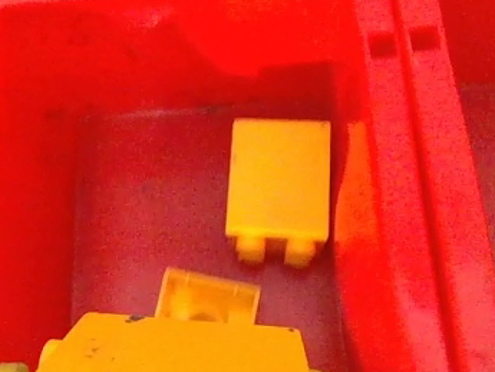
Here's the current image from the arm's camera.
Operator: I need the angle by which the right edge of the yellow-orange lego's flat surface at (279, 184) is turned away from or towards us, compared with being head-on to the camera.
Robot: 0 degrees
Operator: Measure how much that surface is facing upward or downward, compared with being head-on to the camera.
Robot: 17 degrees upward
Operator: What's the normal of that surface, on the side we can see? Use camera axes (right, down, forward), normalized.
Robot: x=-0.05, y=-0.29, z=-0.96
